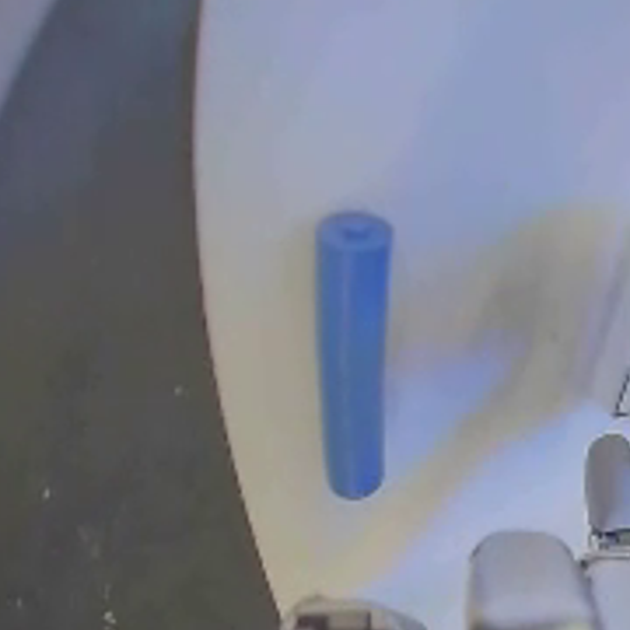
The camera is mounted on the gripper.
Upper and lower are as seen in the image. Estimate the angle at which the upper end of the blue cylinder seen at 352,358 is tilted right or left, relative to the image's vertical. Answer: 0°
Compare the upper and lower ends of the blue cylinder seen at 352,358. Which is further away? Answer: the lower end
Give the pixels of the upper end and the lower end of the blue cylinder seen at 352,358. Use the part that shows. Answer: 357,214 and 357,498
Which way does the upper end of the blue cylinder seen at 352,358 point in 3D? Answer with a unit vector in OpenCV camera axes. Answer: x=-0.05, y=-0.88, z=-0.48
